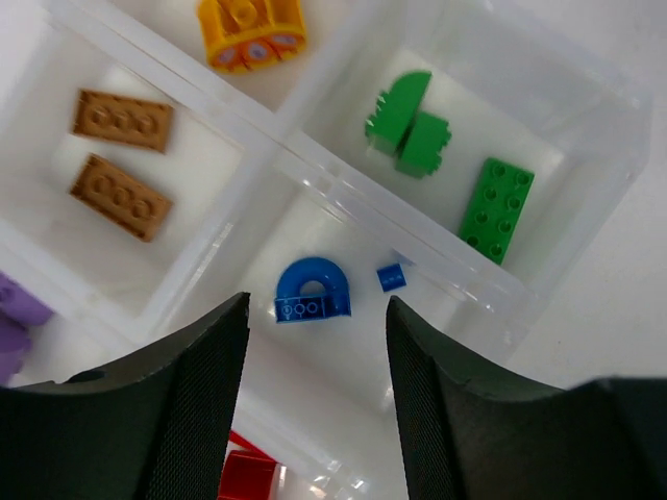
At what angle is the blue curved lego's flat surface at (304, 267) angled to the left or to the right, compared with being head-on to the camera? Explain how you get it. Normal (right, down, forward): [0.12, -0.11, -0.99]
Result: To the right by 3°.
